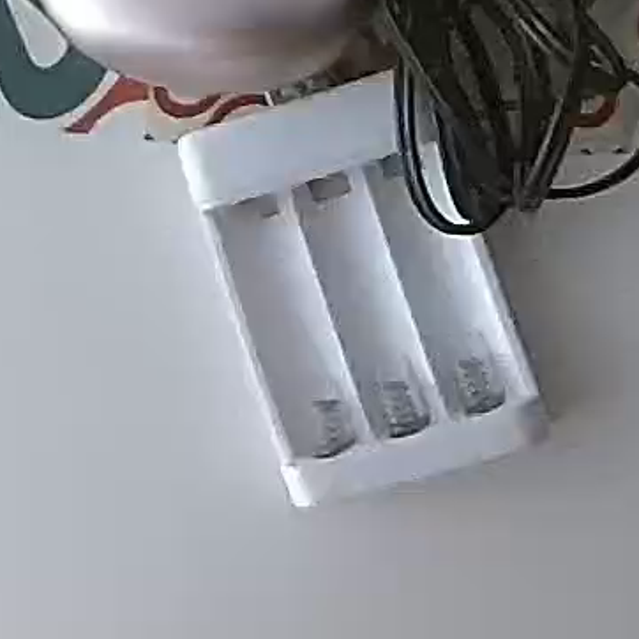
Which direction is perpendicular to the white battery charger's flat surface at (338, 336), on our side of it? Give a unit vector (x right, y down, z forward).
(-0.13, 0.06, -0.99)
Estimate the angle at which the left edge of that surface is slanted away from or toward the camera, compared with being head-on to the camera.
Away by 7 degrees.
